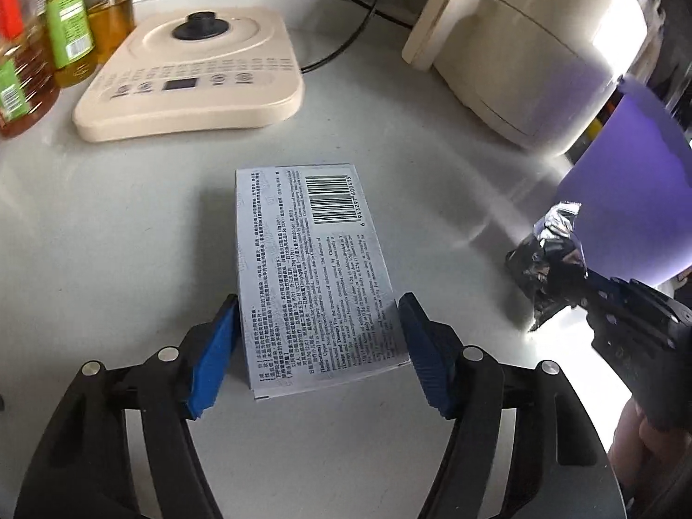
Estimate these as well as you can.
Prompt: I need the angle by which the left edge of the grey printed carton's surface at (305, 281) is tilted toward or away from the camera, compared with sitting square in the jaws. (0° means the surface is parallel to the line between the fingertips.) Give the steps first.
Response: Normal (right, down, forward): (0.25, -0.39, -0.89)
Line between the fingertips: (0.99, 0.00, 0.11)
Result: toward by 9°

